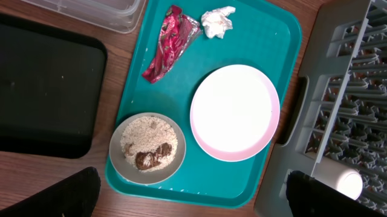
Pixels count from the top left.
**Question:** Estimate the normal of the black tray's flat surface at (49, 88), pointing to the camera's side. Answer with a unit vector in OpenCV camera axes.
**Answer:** x=0.24, y=0.12, z=-0.96

